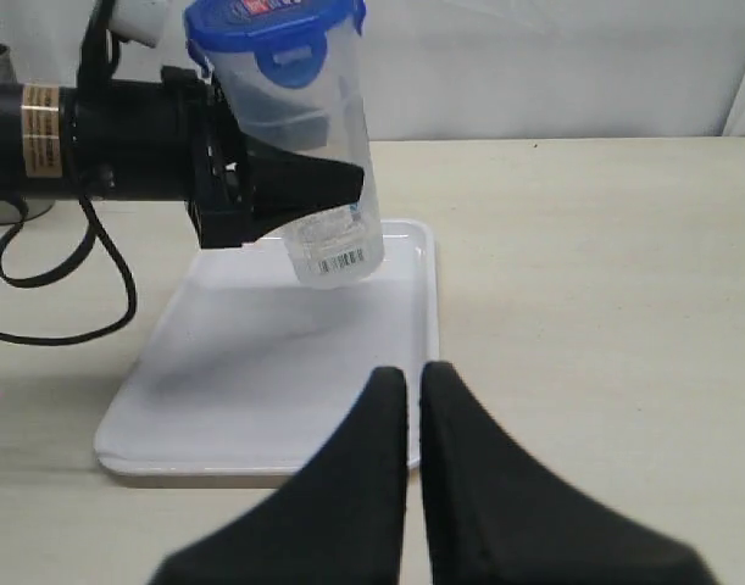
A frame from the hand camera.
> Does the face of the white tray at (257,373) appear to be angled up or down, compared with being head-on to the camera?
up
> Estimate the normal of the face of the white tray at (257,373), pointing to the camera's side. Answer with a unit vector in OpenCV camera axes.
[-0.05, -0.79, -0.61]
